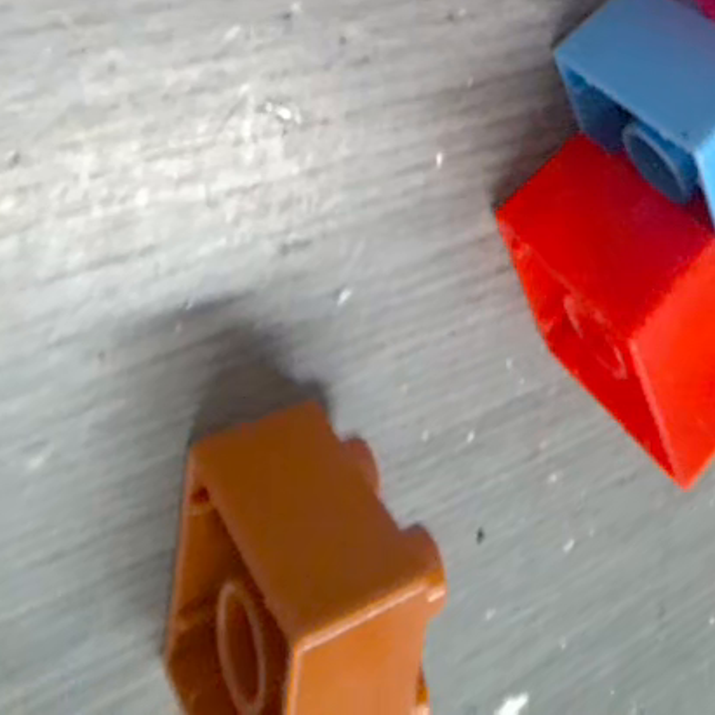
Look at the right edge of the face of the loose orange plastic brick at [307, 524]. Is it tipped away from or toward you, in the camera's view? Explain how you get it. Normal (right, down, forward): [0.11, -0.81, -0.57]
Result: away
